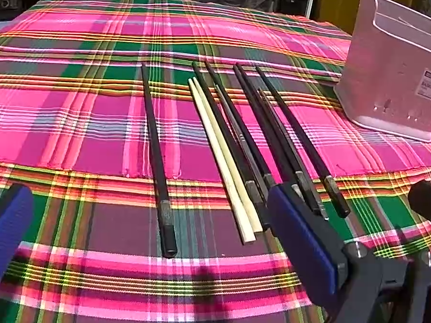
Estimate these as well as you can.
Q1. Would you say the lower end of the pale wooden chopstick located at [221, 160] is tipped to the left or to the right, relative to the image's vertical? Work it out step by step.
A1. Ends: lower [249, 242]; upper [190, 78]
Result: Right

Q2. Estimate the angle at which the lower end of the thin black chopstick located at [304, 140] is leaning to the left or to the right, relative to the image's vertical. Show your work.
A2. Ends: lower [346, 216]; upper [256, 66]
Result: Right by 31°

